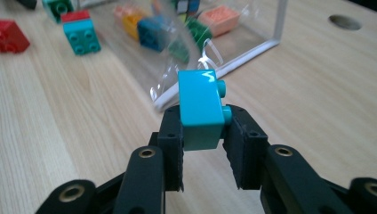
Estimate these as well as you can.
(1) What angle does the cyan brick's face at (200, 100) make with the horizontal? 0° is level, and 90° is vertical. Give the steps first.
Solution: Normal (right, down, forward): (0.00, -0.49, -0.87)
Up: (0.05, -0.61, -0.79)
Result: 9 deg
